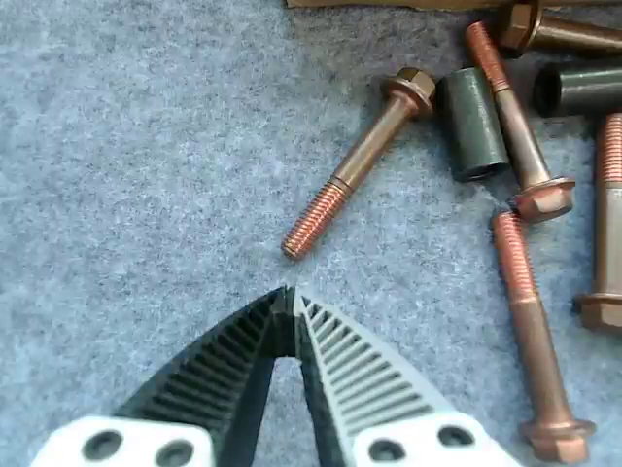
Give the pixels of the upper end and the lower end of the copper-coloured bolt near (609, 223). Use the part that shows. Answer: (612, 113) and (604, 330)
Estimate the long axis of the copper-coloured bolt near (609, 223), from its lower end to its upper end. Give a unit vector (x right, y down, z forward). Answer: (0.22, -0.94, 0.27)
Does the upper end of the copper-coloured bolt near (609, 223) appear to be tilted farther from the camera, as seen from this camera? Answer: Yes
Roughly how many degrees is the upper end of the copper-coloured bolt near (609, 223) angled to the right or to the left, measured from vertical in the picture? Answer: 2° to the right
